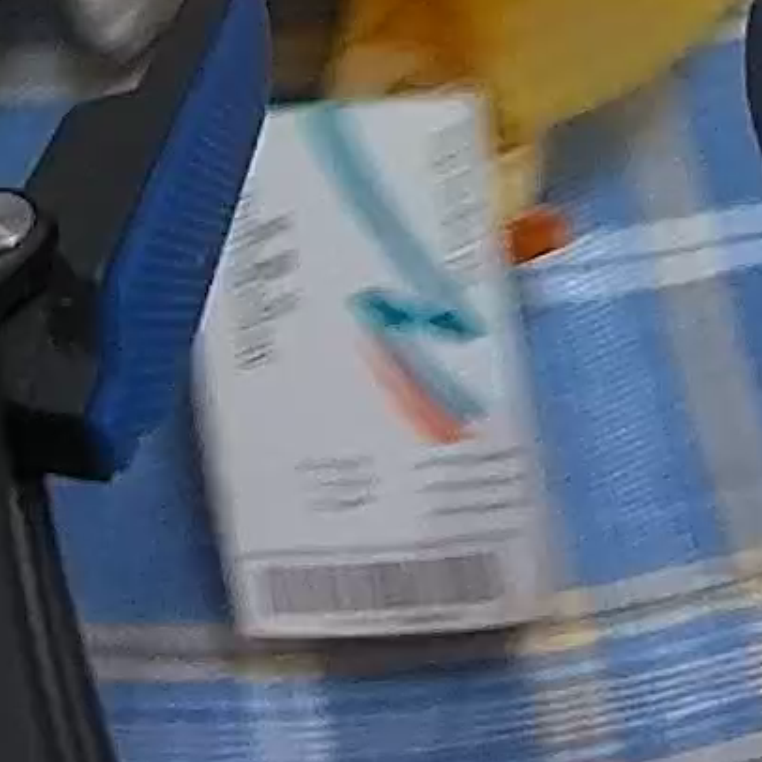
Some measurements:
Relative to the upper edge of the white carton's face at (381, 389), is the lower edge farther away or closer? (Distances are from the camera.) farther away
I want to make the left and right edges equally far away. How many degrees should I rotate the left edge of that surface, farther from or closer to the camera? turn it 8° closer to the camera
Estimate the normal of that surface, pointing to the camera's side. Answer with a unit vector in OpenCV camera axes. x=-0.15, y=0.17, z=-0.98
